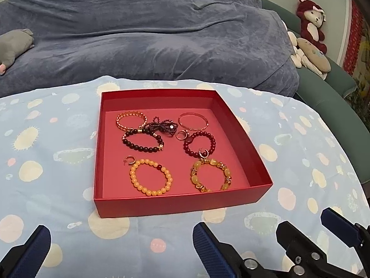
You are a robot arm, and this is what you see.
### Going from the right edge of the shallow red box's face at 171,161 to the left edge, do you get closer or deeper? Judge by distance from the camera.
closer

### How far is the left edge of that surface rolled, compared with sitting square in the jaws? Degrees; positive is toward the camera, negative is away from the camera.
-5

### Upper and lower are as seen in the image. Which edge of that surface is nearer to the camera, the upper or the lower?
lower

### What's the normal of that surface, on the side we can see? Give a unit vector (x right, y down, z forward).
[0.18, -0.73, -0.66]

